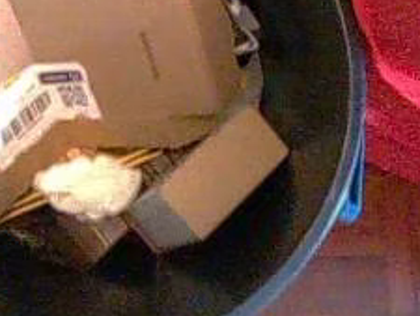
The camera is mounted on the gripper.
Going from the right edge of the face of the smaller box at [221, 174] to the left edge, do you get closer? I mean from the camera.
yes
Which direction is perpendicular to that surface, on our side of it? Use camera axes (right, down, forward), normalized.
(0.19, 0.01, -0.98)
